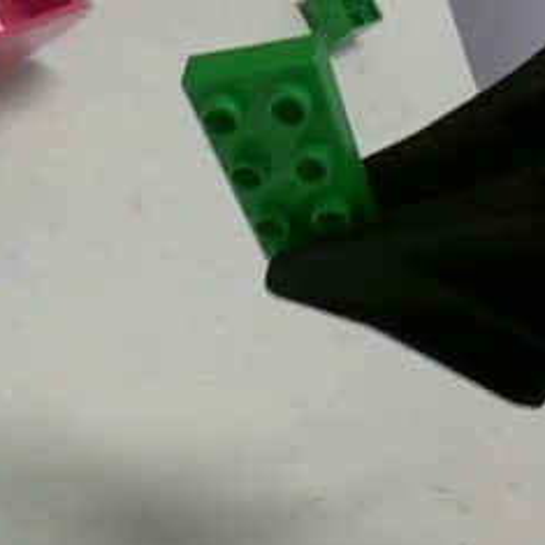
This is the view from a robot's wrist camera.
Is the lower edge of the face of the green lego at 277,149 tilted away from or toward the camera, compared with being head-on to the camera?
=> Away.
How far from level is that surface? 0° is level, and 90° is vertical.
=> 85°.
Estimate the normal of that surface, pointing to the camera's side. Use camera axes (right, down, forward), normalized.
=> (-0.11, 0.66, -0.75)
